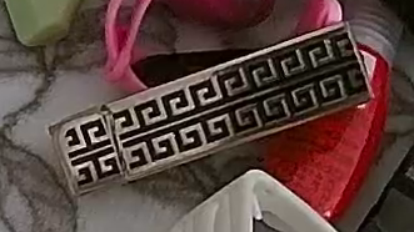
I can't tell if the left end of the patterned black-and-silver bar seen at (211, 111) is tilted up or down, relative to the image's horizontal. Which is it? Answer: down
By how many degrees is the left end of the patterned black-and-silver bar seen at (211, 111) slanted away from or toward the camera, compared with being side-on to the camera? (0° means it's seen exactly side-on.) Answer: away by 7 degrees
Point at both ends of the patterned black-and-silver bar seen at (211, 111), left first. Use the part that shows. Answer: (60, 164) and (361, 58)
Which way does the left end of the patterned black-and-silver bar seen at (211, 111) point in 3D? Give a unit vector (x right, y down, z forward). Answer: x=-0.94, y=0.33, z=0.13
